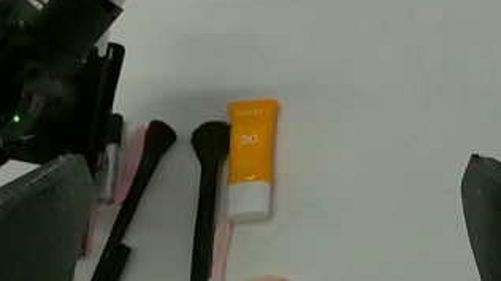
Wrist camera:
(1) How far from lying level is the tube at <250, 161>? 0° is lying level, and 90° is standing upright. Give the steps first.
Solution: Ends: lower <248, 223>; upper <252, 100>
Axis, upper to lower (right, down, forward): x=-0.03, y=0.82, z=-0.57
Up: x=-0.22, y=-0.55, z=-0.81
Result: 1 degree
